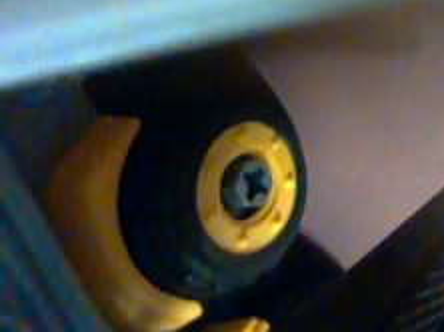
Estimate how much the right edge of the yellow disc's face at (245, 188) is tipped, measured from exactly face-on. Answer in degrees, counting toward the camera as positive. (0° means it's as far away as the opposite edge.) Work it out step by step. Normal (right, down, forward): [0.63, -0.03, -0.78]
Result: -40
